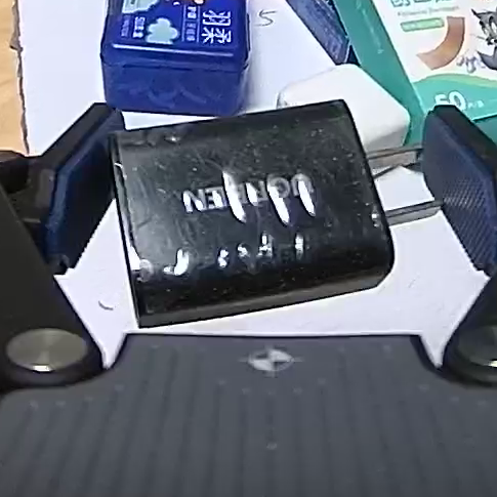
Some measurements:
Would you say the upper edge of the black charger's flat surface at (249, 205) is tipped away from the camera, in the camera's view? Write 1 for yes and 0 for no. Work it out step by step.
Normal (right, down, forward): (0.08, -0.33, -0.94)
Result: 1
